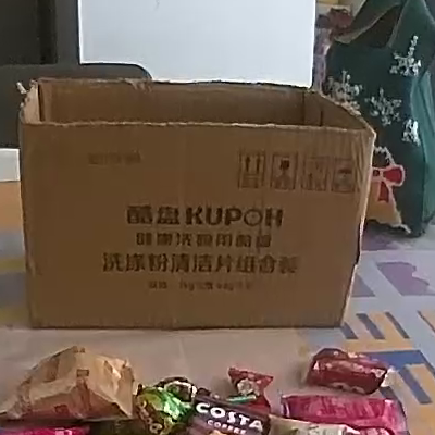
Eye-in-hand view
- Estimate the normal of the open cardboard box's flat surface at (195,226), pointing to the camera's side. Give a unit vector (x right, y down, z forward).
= x=0.15, y=0.40, z=-0.90
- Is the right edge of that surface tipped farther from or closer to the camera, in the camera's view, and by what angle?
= Farther by 8 deg.
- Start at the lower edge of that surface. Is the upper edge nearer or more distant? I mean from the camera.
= Nearer.
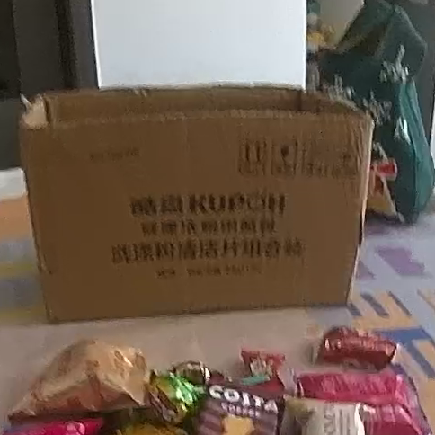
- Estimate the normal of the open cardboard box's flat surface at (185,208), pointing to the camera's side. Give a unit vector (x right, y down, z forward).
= x=0.16, y=0.38, z=-0.91
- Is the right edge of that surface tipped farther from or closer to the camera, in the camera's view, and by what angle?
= Farther by 7 deg.
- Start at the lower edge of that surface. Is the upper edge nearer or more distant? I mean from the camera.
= Nearer.
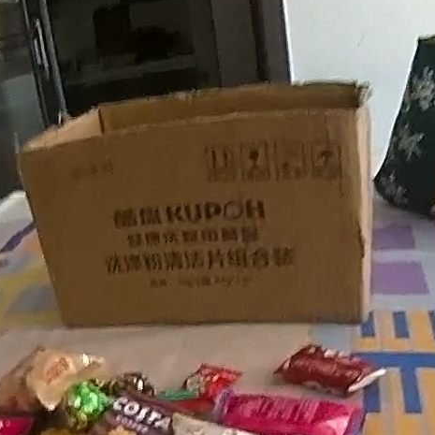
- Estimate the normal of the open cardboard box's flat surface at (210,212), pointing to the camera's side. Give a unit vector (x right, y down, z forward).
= x=-0.24, y=0.38, z=-0.89
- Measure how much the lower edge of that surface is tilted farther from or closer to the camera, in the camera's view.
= Farther by 23 deg.
